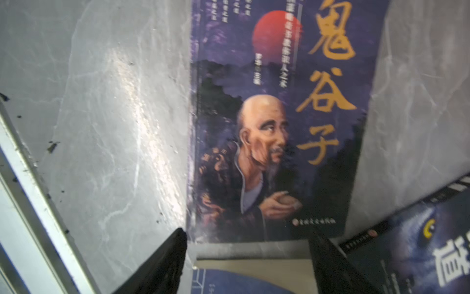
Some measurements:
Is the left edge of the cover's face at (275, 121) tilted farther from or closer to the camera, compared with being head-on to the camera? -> closer to the camera
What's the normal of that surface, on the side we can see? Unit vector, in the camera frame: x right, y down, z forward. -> x=0.11, y=0.18, z=-0.98
